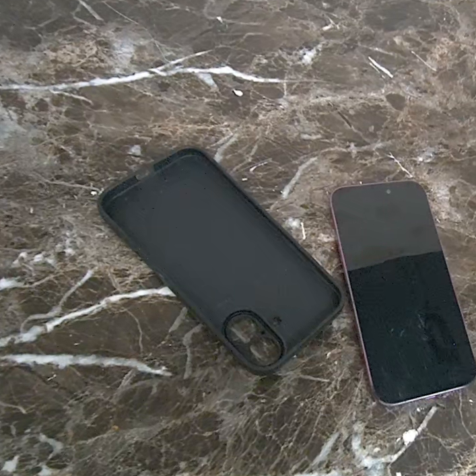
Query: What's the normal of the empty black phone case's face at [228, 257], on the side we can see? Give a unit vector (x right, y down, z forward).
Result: (-0.09, -0.49, -0.86)
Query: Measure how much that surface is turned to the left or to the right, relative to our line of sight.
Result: 7° left
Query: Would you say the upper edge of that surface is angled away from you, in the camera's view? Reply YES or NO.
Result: YES
